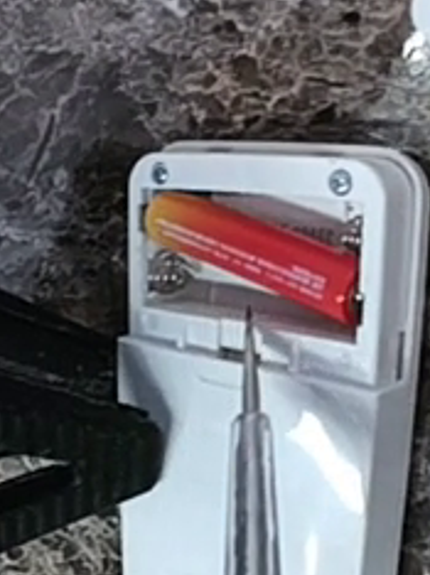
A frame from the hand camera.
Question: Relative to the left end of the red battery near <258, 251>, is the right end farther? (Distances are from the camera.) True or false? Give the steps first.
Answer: Ends: right <367, 297>; left <148, 208>
Axis, left to right (right, down, forward): [0.78, 0.35, -0.52]
Result: false

